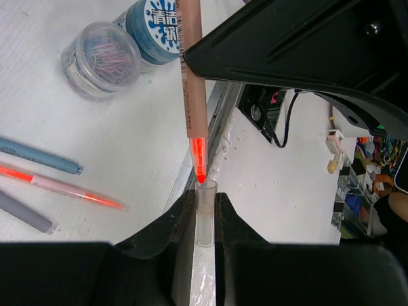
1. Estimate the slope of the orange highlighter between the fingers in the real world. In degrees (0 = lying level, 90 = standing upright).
11°.
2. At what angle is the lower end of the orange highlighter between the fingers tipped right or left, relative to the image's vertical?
7° right.
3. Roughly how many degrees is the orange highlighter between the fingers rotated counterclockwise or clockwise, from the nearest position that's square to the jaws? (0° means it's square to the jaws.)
6° counterclockwise.
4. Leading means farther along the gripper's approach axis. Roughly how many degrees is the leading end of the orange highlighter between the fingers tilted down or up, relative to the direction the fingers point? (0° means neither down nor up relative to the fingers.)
61° up.
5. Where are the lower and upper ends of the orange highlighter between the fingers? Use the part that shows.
(203, 182) and (181, 0)
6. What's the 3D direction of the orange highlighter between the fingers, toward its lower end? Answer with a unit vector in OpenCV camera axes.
(0.11, 0.94, 0.32)
